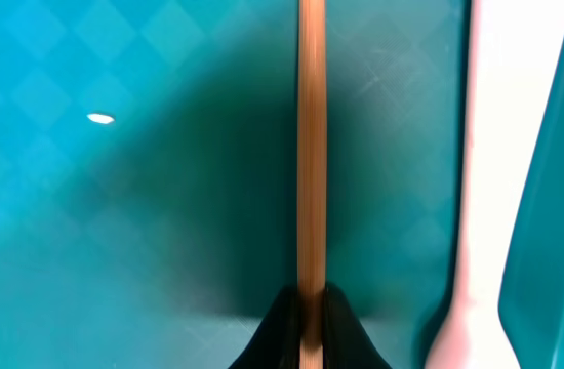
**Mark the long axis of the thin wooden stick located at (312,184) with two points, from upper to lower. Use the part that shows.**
(313,0) and (310,368)

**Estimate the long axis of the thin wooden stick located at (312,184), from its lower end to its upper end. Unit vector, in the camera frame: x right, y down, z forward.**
[0.00, -0.99, -0.11]

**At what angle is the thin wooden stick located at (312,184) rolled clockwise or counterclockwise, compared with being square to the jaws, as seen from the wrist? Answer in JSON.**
{"direction": "none", "degrees": 0}

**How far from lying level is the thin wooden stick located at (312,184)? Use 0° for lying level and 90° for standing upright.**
4 deg

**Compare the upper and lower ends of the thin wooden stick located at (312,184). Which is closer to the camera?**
upper

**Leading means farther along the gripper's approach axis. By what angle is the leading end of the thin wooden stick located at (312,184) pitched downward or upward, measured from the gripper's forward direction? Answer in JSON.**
{"direction": "up", "degrees": 72}

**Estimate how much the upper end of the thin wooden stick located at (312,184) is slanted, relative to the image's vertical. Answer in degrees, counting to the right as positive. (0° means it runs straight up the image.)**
1

